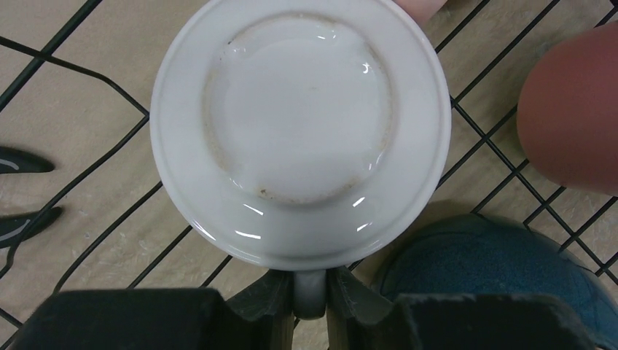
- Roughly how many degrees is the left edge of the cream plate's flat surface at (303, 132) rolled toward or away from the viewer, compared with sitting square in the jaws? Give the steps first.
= Normal (right, down, forward): [-0.05, 0.03, -1.00]
Line between the fingertips: [1.00, 0.00, 0.00]
Result: 2° away
